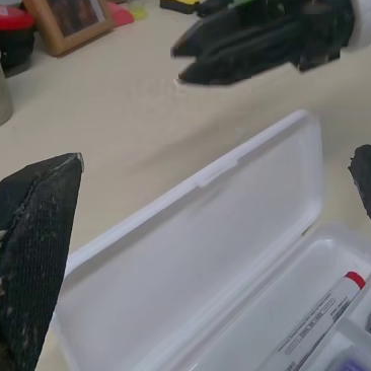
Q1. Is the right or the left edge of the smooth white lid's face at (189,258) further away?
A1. the right edge

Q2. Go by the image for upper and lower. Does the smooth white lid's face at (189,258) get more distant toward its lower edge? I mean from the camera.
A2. yes

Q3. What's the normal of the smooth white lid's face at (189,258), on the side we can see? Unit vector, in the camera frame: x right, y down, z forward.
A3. [0.66, 0.38, -0.65]

